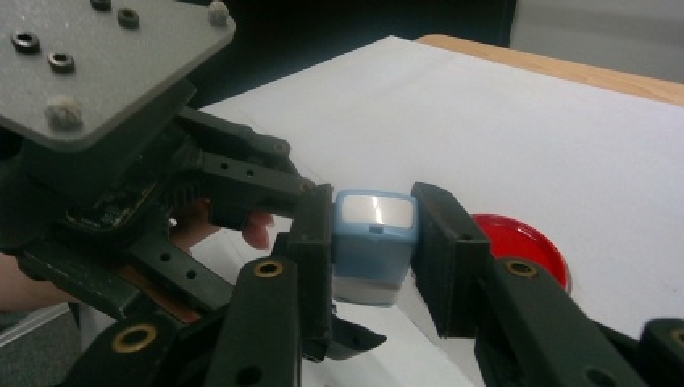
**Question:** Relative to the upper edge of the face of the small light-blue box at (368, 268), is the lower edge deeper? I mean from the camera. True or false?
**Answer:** True

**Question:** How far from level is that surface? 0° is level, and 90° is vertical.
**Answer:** 88 degrees

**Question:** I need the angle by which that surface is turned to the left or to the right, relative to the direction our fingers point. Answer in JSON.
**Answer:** {"direction": "none", "degrees": 0}

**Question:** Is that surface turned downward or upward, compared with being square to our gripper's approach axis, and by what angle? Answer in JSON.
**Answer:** {"direction": "down", "degrees": 20}

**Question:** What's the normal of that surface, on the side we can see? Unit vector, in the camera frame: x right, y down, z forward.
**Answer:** (0.00, 0.62, -0.78)

